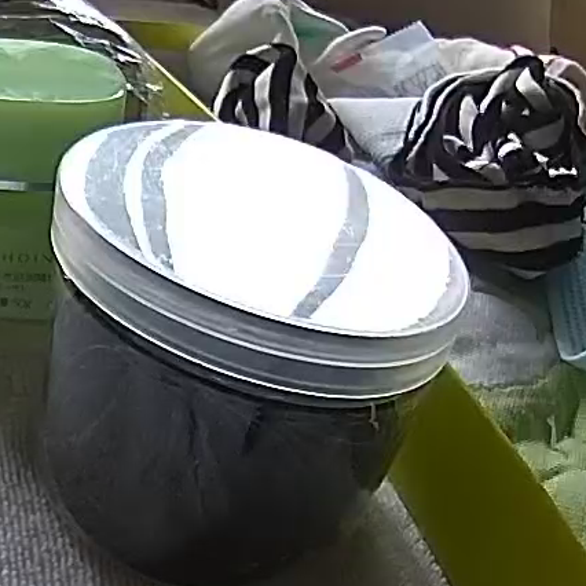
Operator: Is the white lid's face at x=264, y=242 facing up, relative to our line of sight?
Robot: yes
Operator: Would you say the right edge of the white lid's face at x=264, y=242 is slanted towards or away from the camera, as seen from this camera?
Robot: away
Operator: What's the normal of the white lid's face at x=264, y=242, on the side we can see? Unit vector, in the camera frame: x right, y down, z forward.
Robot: [0.30, -0.80, -0.51]
